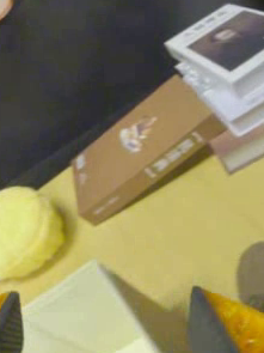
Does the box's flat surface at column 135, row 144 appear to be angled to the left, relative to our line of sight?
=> yes
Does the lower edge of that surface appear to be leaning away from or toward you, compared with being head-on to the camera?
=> toward me
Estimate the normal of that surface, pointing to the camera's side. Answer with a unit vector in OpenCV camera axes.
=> x=-0.63, y=-0.54, z=-0.56
